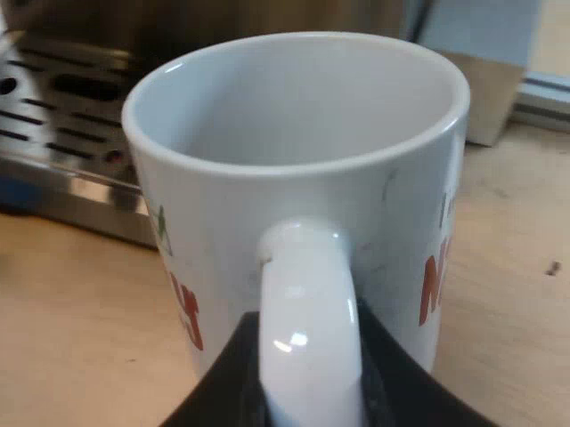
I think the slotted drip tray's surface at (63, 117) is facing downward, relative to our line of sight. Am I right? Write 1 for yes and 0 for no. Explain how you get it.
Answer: Normal (right, down, forward): (-0.05, -0.57, -0.82)
Result: 0
